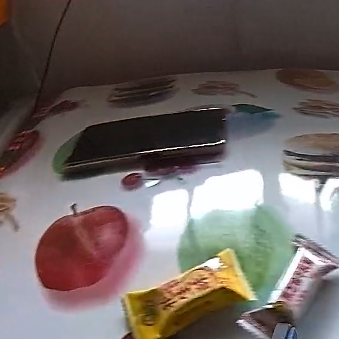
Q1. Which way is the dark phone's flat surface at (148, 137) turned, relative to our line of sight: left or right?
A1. left

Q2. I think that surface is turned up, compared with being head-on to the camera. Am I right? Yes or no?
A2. yes

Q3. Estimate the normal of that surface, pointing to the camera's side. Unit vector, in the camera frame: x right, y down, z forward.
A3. (-0.19, -0.79, -0.58)

